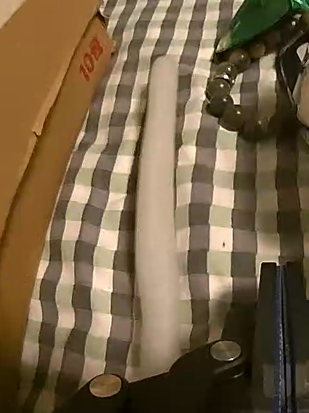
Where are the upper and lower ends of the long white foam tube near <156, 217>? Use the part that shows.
<163, 56> and <163, 378>
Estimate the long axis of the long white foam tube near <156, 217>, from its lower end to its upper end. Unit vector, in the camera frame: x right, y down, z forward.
[0.01, -0.87, 0.49]
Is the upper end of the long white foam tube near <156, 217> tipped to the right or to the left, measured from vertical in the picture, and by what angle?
0°.
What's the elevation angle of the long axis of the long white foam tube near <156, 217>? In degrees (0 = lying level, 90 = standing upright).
2°.
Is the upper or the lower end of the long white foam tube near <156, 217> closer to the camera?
The lower end.
